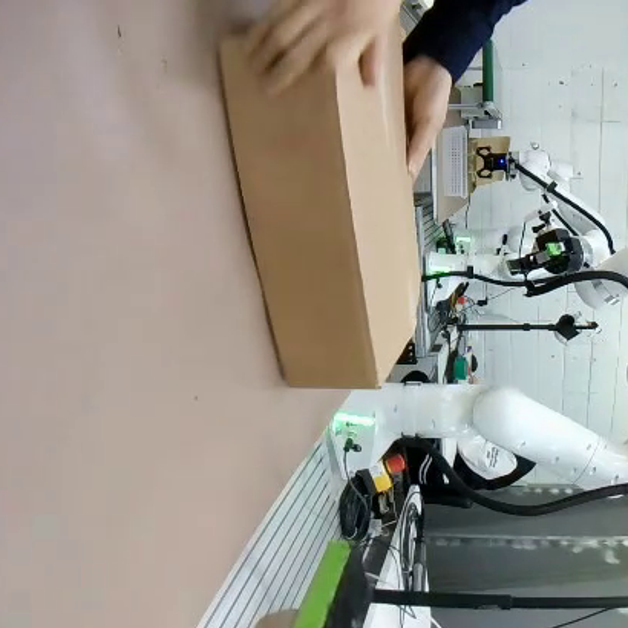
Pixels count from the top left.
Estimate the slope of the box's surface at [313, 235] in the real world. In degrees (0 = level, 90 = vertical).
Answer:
87°
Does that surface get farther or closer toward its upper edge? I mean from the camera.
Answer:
Closer
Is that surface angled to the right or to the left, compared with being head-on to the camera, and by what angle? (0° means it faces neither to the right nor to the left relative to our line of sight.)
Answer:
To the left by 23°
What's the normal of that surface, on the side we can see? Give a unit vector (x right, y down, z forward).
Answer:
[-0.36, 0.47, -0.81]
